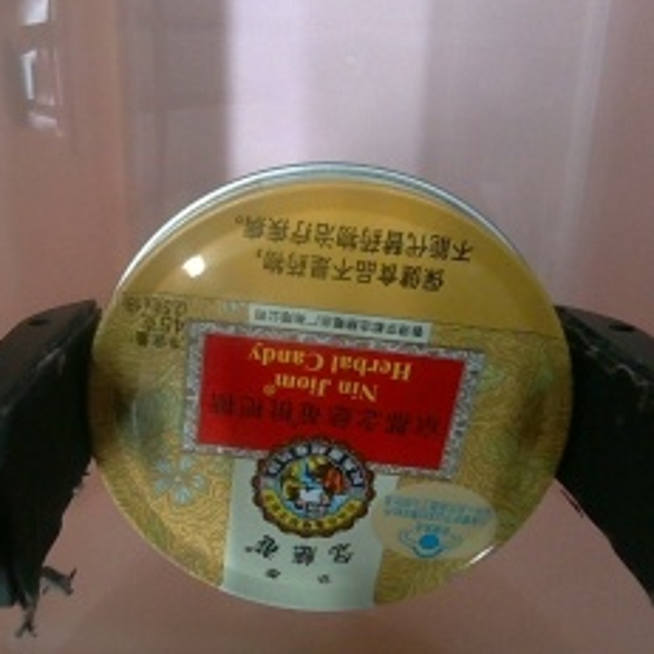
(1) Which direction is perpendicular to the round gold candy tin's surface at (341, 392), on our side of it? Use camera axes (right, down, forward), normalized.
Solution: (0.06, 0.30, -0.95)
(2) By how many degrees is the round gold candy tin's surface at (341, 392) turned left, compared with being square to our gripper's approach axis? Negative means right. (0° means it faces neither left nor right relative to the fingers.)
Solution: 3
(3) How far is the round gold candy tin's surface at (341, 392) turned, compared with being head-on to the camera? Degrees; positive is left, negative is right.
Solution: -5
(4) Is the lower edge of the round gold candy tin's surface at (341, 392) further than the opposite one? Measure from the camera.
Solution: Yep
